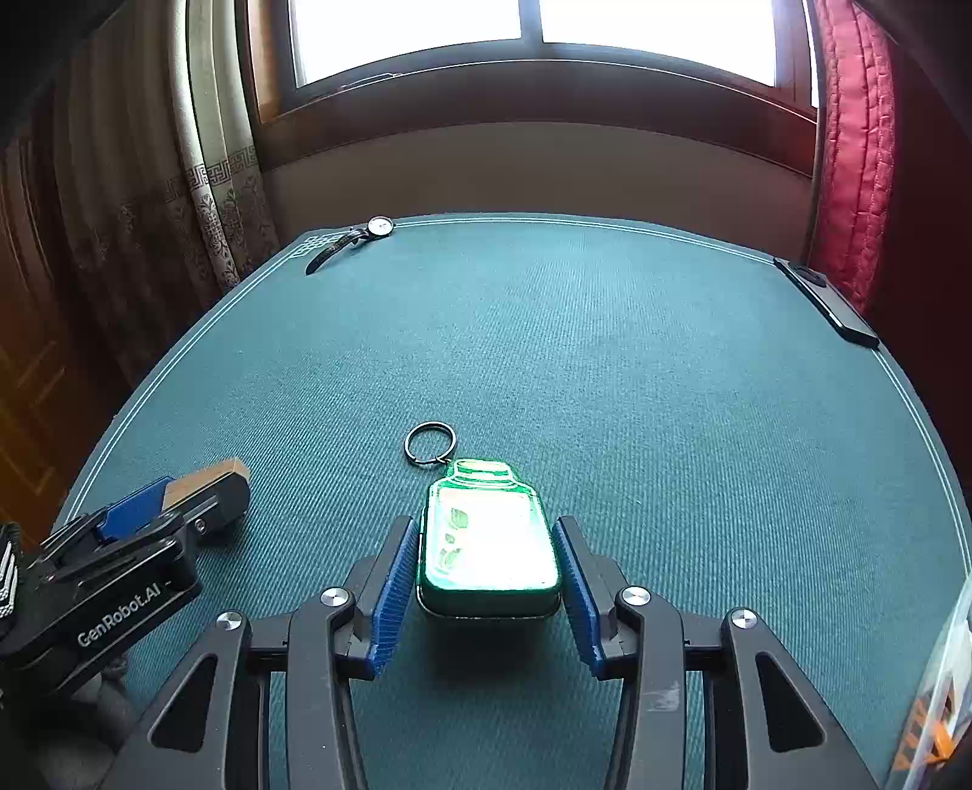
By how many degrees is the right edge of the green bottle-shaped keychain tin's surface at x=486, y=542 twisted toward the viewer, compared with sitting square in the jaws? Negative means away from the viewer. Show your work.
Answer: Normal (right, down, forward): x=-0.02, y=-0.74, z=-0.67
Line between the fingertips: x=1.00, y=0.00, z=0.00
Result: 1
